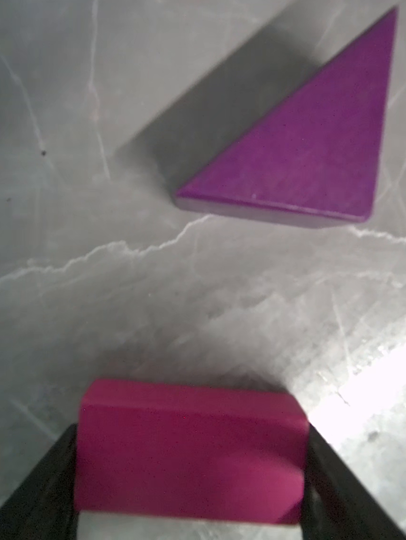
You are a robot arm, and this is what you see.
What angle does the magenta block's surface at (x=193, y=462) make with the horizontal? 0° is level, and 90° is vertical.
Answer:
5°
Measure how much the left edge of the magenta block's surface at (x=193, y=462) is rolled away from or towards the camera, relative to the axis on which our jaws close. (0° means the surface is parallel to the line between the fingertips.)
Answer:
0°
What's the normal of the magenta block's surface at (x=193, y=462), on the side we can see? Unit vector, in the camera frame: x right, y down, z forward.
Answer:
x=0.02, y=0.00, z=-1.00
